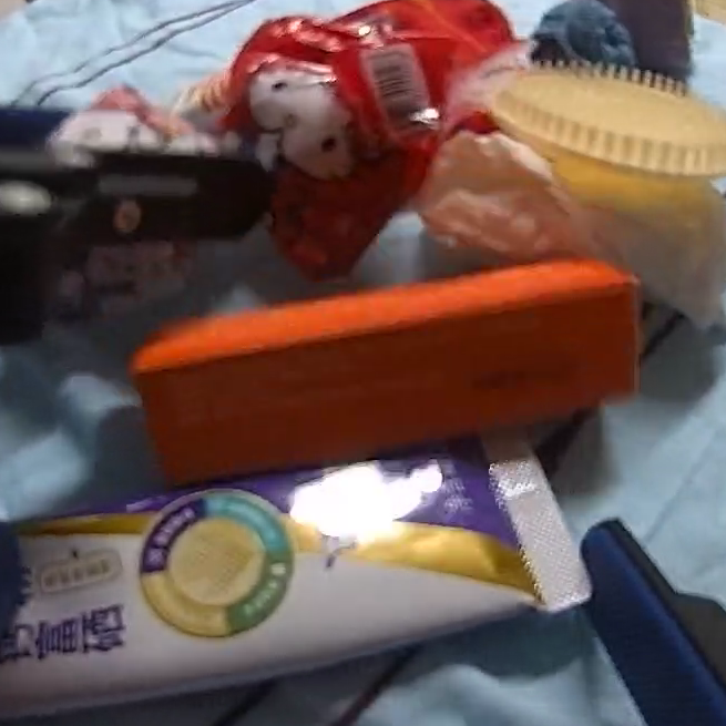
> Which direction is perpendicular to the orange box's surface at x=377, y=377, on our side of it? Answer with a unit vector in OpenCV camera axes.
x=0.11, y=0.27, z=-0.96
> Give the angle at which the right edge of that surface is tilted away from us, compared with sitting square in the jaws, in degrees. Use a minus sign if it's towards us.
1
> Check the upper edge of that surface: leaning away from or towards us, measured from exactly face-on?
towards us
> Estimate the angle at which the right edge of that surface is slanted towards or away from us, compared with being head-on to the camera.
away from us by 8°
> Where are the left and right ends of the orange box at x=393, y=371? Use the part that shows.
x=140, y=418 and x=643, y=319
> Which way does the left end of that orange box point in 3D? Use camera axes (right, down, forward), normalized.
x=-0.98, y=0.19, z=-0.06
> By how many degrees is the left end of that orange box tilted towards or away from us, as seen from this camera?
towards us by 7°
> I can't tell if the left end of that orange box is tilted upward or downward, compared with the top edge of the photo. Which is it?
downward
